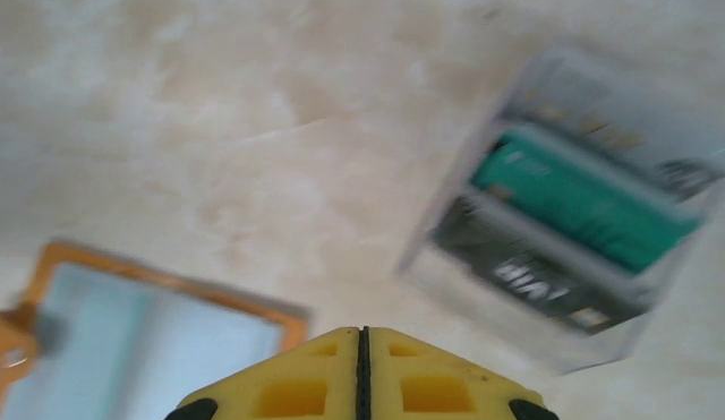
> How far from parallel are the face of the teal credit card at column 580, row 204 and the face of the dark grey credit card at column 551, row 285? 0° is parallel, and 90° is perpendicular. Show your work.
Normal (right, down, forward): [-0.42, 0.58, -0.70]
Other normal: [-0.45, 0.68, -0.58]
Result: 8°.
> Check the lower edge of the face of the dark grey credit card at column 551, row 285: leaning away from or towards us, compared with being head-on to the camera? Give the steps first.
Normal (right, down, forward): [-0.45, 0.68, -0.58]
Result: Away from us.
